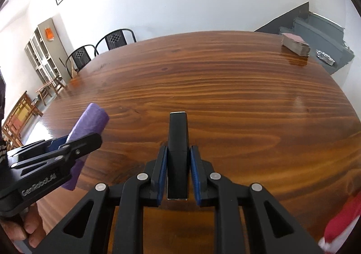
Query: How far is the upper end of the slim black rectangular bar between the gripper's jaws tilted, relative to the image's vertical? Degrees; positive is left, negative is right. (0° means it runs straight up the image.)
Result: -1
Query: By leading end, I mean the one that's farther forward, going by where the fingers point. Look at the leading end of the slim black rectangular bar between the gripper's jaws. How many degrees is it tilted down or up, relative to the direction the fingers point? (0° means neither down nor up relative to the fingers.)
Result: up by 40 deg
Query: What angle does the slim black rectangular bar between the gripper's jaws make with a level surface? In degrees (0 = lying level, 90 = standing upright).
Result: 7 deg
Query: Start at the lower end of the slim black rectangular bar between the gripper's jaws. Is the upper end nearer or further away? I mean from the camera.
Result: further away
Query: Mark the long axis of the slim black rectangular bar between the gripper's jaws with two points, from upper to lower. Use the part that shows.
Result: (179, 111) and (177, 199)
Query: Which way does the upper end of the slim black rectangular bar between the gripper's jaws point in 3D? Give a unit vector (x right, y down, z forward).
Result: (0.00, -0.86, 0.51)
